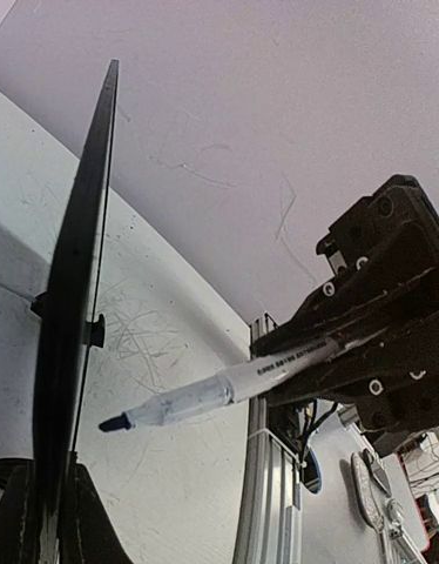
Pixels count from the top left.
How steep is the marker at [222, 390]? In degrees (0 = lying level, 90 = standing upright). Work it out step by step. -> Ends: right [341, 340]; left [99, 429]
Axis, left to right (right, down, forward): (0.83, -0.20, 0.53)
Up: (0.73, -0.62, -0.30)
Result: 35°
